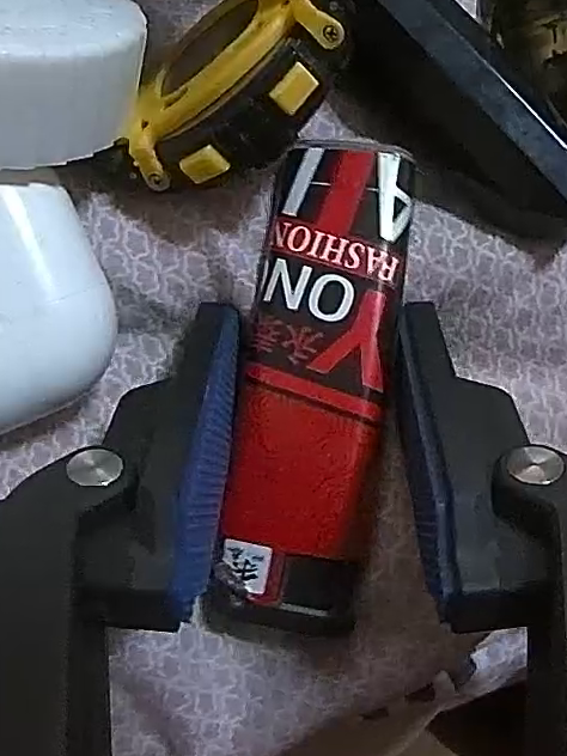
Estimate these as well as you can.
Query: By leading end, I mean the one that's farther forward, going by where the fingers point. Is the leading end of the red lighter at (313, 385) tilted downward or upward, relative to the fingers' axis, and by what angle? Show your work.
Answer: Ends: upper (345, 140); lower (279, 628)
Axis, lower to upper (right, down, forward): (0.14, -0.99, 0.09)
Fingers: (0.04, -0.56, 0.83)
Result: Up by 50°
